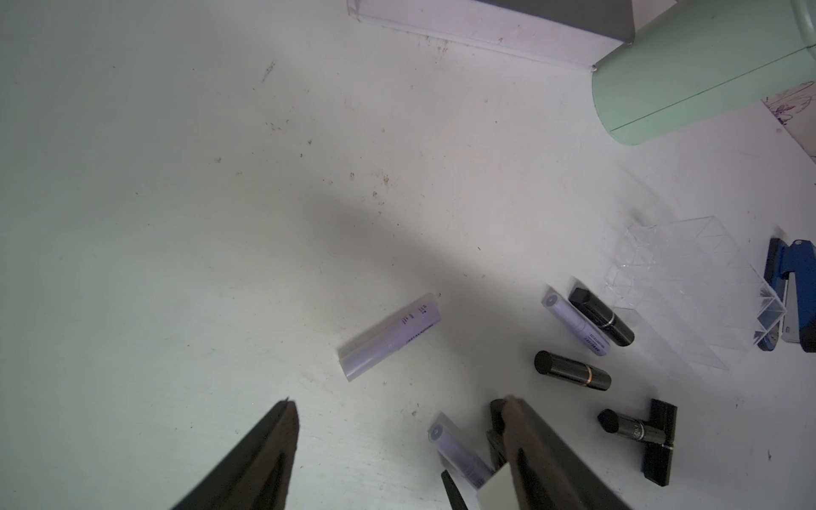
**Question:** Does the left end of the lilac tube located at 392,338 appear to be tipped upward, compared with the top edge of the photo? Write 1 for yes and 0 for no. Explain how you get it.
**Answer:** Ends: left 344,372; right 437,306
Result: 0

